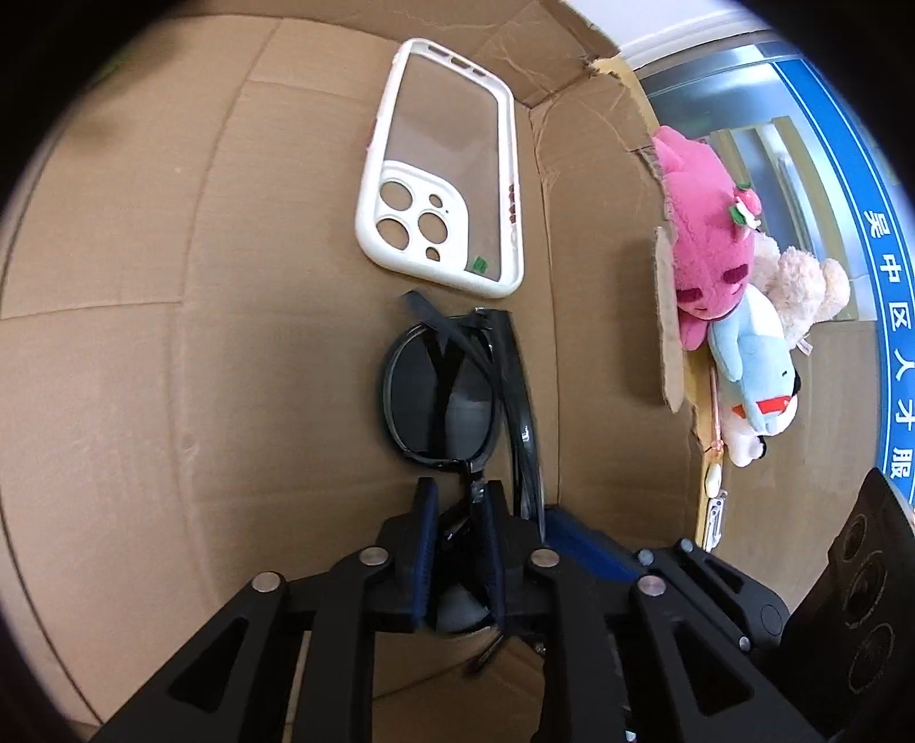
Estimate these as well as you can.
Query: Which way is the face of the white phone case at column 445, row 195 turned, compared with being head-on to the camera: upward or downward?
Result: Up.
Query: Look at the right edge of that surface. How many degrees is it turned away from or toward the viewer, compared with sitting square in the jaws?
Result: 35° away.
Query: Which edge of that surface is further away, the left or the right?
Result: Right.
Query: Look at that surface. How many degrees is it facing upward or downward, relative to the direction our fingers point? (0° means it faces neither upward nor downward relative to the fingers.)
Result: 19° up.
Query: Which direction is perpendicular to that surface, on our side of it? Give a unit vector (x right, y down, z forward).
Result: (0.58, -0.11, -0.81)
